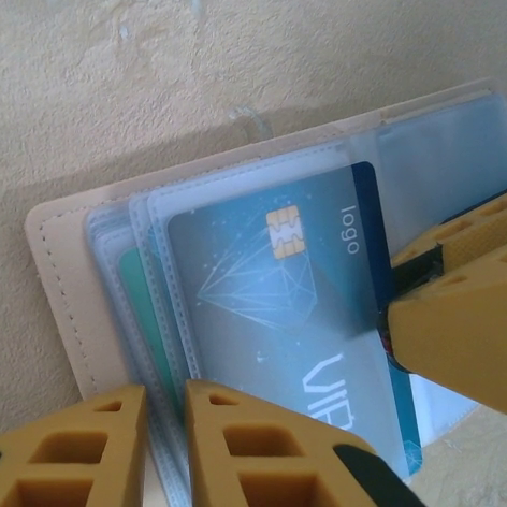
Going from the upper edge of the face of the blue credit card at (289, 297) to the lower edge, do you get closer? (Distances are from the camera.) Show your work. Normal (right, down, forward): [0.46, 0.10, -0.88]
Result: no
